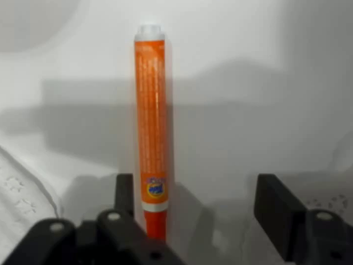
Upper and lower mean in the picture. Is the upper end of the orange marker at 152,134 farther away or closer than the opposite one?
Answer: closer
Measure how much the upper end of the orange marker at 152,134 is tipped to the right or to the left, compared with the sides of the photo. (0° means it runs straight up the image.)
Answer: 2° left
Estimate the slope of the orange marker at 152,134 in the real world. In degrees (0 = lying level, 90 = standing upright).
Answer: 2°
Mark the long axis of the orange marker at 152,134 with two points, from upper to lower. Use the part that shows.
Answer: 149,24 and 156,240
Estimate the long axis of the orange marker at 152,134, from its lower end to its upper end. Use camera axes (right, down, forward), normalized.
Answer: (-0.02, -0.97, -0.24)
